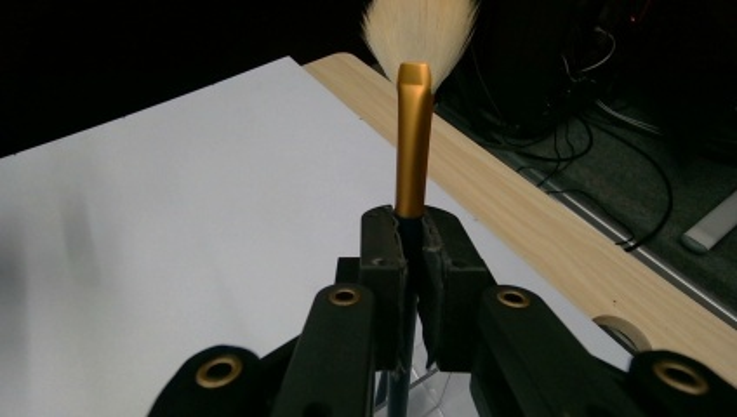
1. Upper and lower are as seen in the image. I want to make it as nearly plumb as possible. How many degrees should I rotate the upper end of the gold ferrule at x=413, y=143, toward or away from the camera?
Turn it toward the camera by 26°
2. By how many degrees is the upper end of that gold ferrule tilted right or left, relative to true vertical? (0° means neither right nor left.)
Right by 1°
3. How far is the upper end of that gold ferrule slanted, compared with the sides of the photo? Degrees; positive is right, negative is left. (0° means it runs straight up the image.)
3
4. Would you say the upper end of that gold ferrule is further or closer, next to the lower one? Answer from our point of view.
Closer
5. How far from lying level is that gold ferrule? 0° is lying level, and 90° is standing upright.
64°
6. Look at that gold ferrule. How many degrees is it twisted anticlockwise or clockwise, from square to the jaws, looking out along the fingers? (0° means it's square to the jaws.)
0°
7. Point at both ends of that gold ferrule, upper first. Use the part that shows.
x=417, y=63 and x=409, y=218
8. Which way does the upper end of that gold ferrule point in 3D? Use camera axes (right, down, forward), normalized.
[0.00, -0.91, -0.42]
